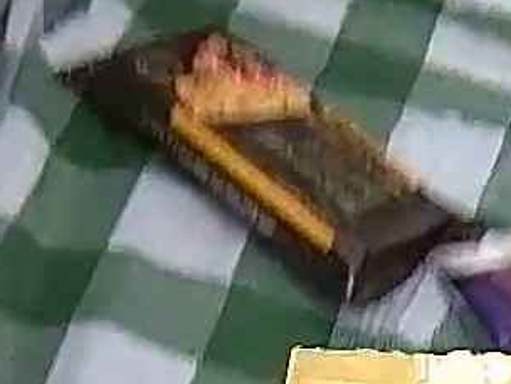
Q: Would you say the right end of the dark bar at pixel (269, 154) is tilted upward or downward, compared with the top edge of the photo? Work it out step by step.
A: Ends: right (439, 282); left (99, 30)
Result: down
